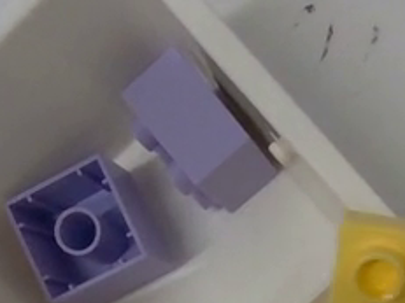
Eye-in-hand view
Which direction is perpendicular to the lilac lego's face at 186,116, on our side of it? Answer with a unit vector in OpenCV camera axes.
(-0.29, -0.23, -0.93)
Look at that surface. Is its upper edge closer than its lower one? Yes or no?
no
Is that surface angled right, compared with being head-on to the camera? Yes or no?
no
